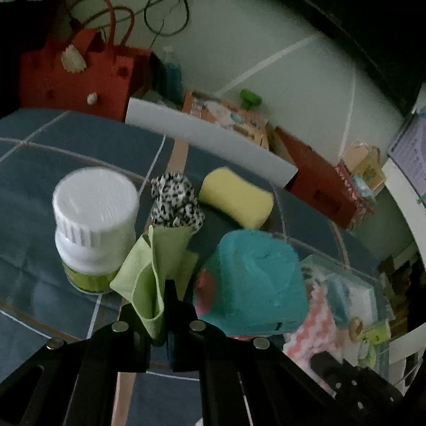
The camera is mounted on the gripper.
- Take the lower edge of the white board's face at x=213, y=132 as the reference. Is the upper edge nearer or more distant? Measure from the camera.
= nearer
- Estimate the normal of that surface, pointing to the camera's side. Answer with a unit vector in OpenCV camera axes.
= x=0.07, y=0.57, z=-0.82
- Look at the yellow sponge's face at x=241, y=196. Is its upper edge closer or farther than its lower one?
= farther
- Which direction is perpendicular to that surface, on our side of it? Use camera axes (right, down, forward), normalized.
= x=0.26, y=-0.67, z=-0.70
